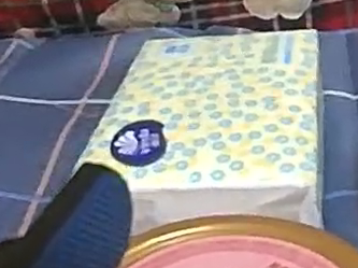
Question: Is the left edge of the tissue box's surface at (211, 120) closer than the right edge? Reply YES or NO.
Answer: NO

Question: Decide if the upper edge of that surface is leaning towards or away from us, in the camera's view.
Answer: away

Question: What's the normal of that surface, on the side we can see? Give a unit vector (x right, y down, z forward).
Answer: (-0.17, -0.83, -0.53)

